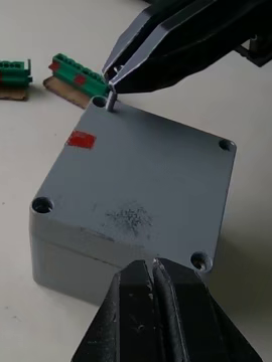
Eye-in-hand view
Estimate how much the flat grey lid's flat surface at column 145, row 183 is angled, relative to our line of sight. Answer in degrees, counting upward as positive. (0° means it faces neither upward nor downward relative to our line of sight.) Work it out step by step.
Normal (right, down, forward): x=0.18, y=-0.63, z=-0.75
Result: 40
